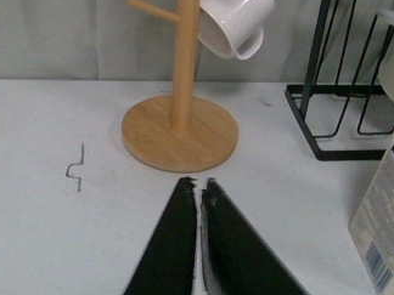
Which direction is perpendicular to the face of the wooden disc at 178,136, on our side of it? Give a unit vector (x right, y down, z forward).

[0.08, -0.76, -0.64]

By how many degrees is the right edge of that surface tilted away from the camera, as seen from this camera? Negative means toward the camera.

5

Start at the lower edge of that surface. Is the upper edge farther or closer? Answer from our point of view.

Farther.

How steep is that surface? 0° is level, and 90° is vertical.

2 degrees.

